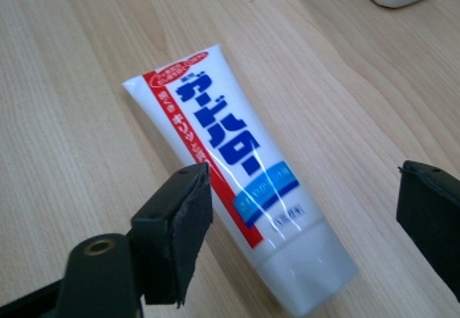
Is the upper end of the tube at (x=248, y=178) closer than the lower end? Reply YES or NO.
NO
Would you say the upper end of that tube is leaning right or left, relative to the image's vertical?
left
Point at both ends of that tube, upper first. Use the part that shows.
(x=171, y=55) and (x=324, y=301)
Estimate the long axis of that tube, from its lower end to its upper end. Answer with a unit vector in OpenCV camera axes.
x=-0.46, y=-0.76, z=0.46
